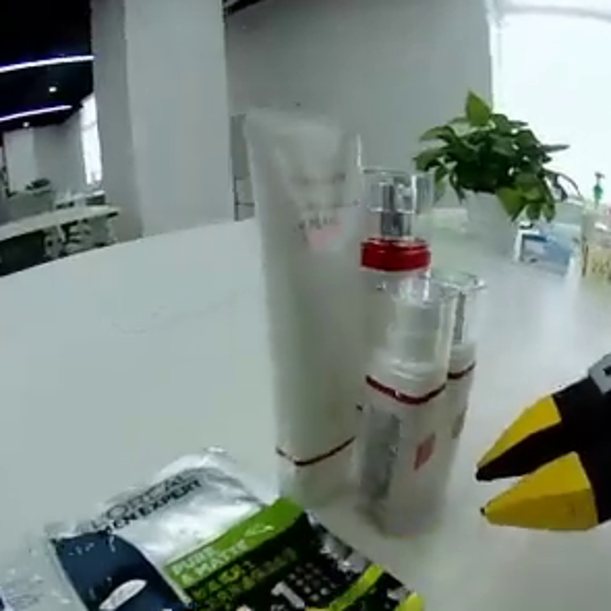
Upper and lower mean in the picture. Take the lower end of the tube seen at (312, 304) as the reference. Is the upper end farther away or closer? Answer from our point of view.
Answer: closer
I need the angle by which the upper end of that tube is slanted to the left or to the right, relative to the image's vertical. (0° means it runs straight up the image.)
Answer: 4 deg left
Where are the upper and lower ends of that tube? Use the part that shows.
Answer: (295, 107) and (319, 504)
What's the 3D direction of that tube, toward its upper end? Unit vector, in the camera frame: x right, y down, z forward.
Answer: (-0.06, -0.95, -0.31)
